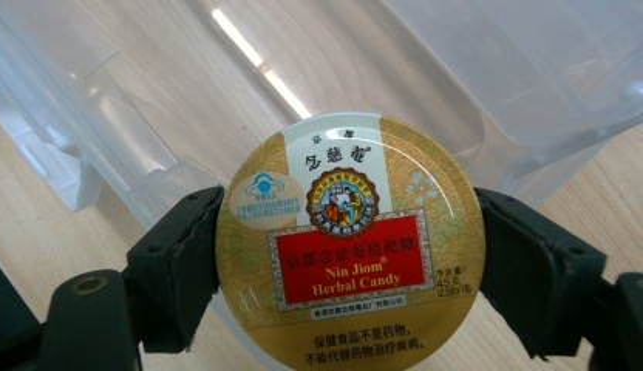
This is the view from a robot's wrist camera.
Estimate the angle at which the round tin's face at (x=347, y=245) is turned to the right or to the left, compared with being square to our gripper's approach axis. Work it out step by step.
Normal (right, down, forward): [0.02, 0.02, -1.00]
Fingers: [-0.02, -0.31, 0.95]
Result: 0 degrees
